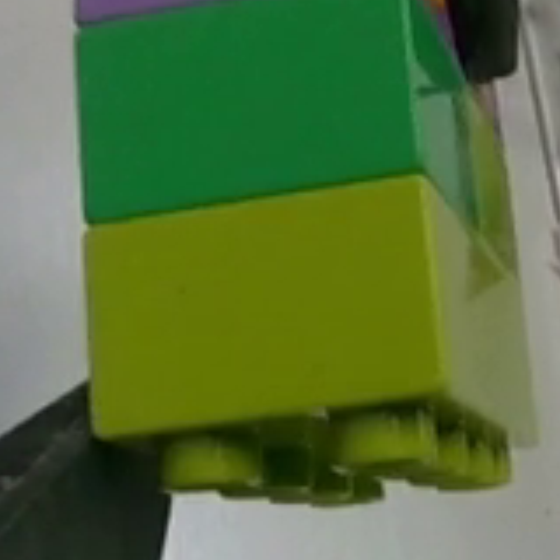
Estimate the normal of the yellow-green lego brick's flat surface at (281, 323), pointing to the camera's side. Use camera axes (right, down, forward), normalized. [-0.32, -0.22, -0.92]
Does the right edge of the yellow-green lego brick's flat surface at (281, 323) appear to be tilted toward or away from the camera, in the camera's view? Toward.
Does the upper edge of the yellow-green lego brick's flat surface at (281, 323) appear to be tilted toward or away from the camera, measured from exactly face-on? Away.
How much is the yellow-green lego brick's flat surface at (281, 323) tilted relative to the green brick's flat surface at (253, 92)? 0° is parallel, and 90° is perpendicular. 2°.
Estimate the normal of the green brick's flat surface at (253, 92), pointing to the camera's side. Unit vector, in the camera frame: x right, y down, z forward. [-0.32, -0.25, -0.92]
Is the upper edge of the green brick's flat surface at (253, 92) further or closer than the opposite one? Further.
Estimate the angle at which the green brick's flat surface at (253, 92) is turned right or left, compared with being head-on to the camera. 21° left.
